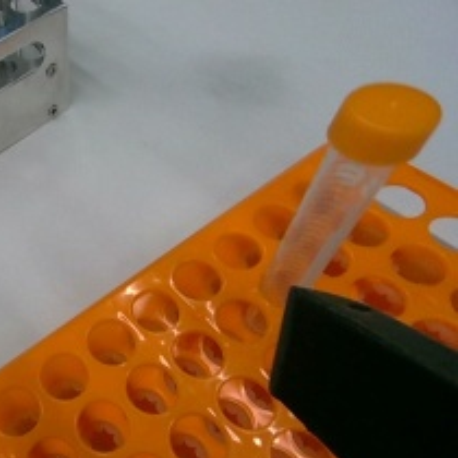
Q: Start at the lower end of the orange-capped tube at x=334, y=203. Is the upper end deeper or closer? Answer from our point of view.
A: Closer.
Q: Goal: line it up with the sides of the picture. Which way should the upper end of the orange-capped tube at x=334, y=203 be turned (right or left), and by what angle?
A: Turn it left by 32°.
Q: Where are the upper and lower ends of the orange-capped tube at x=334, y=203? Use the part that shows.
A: x=409, y=86 and x=272, y=301
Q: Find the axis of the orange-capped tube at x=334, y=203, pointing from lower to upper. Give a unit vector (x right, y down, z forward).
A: x=0.21, y=-0.62, z=-0.76
